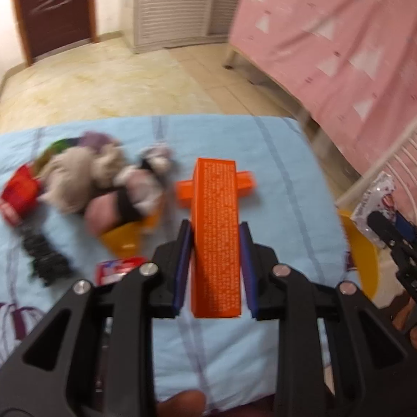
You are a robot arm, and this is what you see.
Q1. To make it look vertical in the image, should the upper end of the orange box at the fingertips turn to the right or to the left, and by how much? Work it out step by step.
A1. Ends: upper column 215, row 157; lower column 216, row 318
Result: 0°

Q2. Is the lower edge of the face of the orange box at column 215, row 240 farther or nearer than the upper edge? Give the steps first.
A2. Normal (right, down, forward): (0.12, -0.34, -0.93)
Result: nearer

